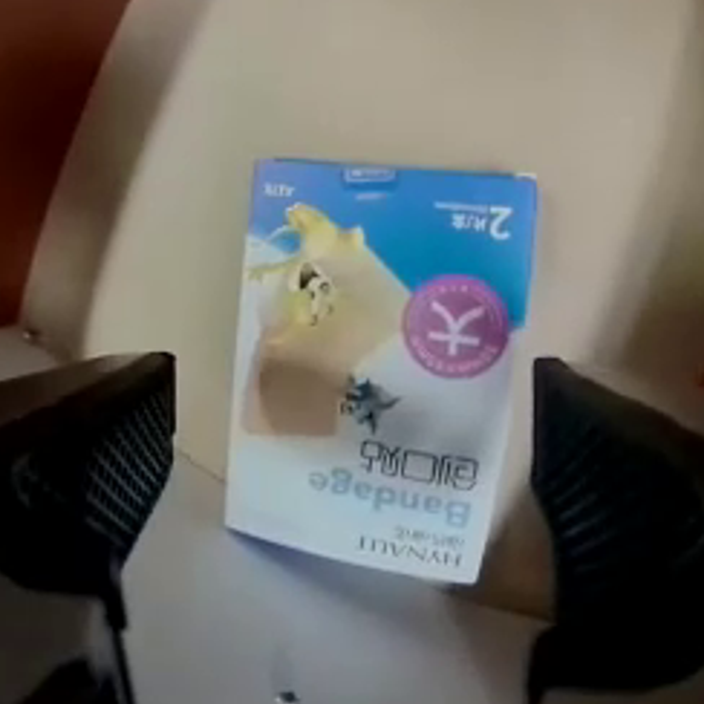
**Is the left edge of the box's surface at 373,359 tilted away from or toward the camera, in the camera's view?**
away

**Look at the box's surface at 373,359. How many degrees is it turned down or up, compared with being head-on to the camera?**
17 degrees down

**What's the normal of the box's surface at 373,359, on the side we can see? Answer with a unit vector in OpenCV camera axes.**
[-0.22, 0.28, -0.94]

